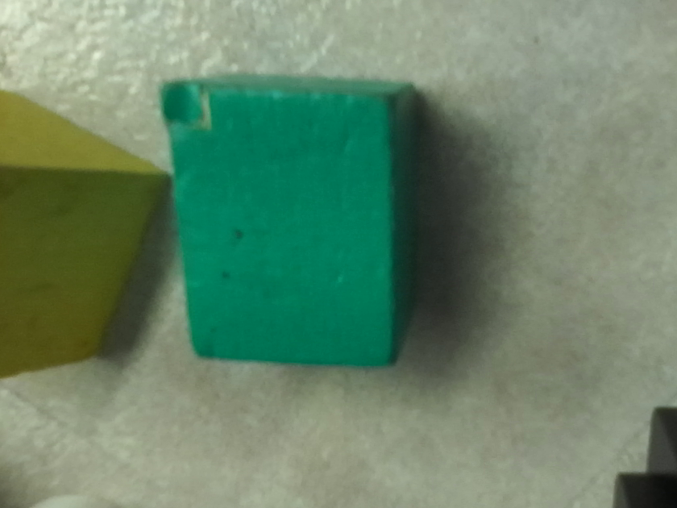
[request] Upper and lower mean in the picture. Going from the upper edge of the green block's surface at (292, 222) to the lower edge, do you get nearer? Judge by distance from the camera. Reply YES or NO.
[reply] NO
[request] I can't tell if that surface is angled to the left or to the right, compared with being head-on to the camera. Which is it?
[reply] To the left.
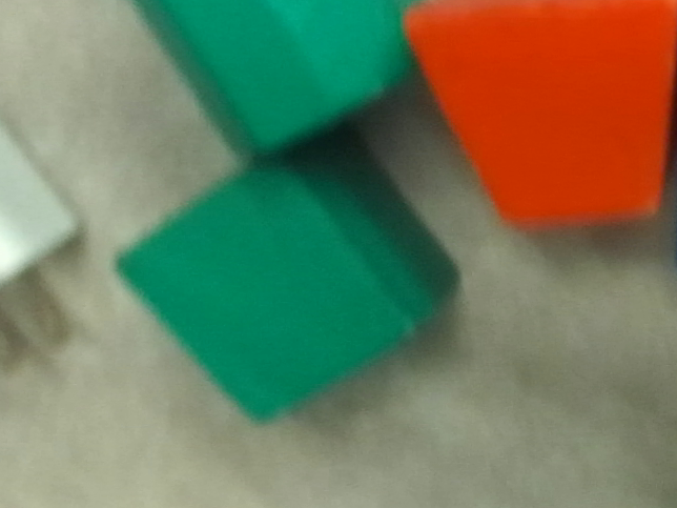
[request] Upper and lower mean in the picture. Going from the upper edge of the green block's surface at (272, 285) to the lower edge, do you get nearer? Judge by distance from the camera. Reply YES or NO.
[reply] NO
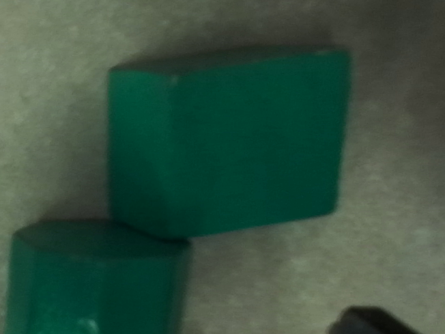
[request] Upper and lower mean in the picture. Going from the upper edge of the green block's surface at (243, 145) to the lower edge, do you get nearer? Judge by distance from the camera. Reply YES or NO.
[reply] NO
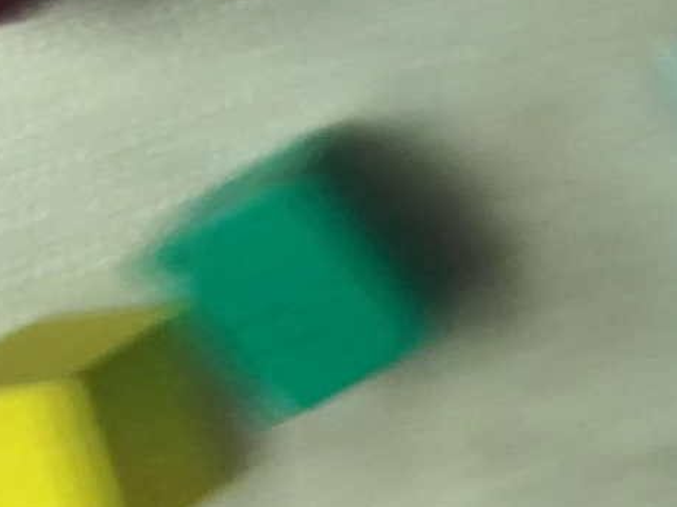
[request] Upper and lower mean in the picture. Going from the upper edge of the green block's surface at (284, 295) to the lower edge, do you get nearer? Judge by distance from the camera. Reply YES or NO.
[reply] NO
